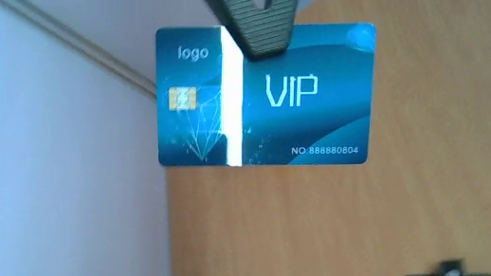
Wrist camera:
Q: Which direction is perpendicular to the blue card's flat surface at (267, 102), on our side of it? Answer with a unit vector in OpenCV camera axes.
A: [0.12, -0.05, -0.99]
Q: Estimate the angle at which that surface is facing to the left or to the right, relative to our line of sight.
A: to the right by 10°
